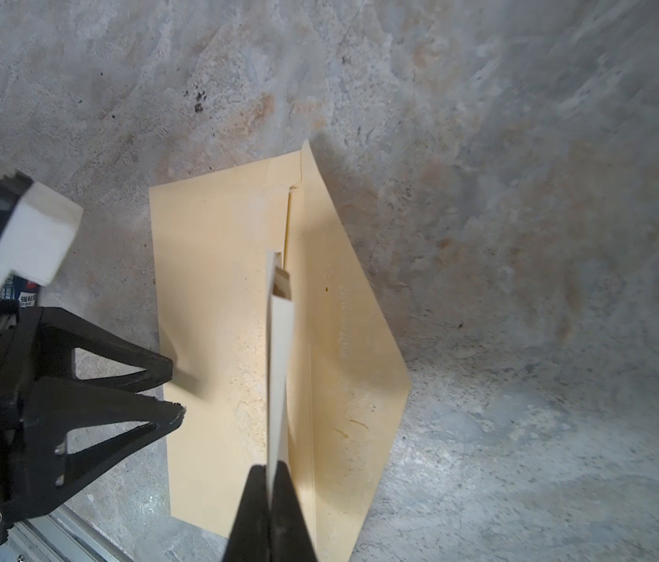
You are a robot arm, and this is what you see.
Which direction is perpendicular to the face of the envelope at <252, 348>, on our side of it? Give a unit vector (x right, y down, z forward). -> x=-0.25, y=0.02, z=-0.97
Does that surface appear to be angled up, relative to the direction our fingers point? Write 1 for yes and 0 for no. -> 1
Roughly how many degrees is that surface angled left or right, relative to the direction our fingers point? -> 29° left
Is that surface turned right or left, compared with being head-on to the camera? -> Left
